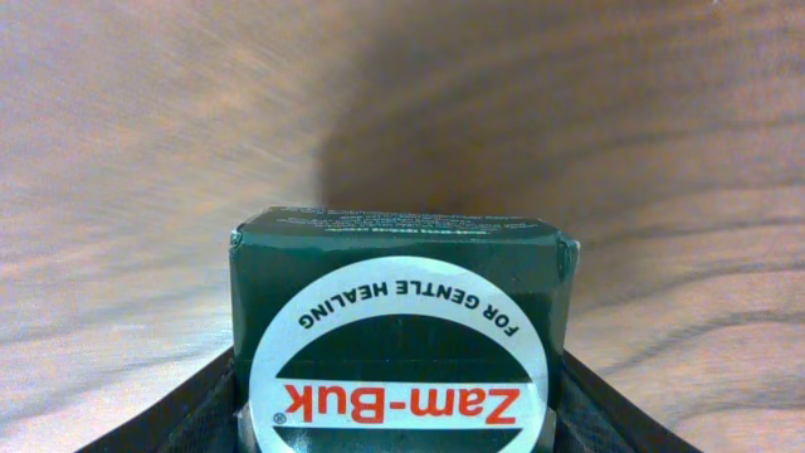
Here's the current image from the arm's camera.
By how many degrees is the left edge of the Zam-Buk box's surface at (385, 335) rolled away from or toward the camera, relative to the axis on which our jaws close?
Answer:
3° toward
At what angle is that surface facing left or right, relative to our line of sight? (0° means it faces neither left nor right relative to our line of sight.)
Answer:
1° right
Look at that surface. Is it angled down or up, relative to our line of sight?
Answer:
down
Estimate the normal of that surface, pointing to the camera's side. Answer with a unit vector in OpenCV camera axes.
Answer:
(0.05, 0.16, -0.99)
